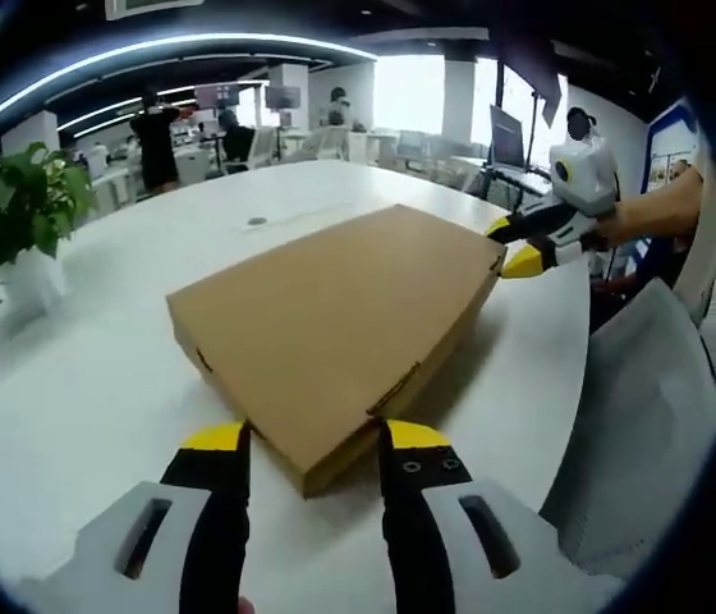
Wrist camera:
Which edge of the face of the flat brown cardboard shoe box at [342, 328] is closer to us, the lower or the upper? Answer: Lower
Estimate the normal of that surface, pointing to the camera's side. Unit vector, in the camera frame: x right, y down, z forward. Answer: [0.11, -0.76, -0.65]
